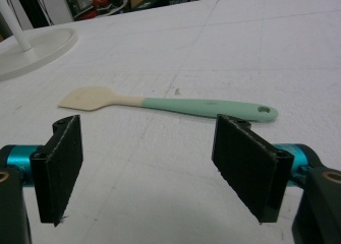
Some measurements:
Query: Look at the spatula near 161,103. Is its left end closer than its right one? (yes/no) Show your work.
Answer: Ends: left 60,94; right 277,114
Axis, right to left (right, down, forward): [-0.91, -0.13, 0.39]
Result: no
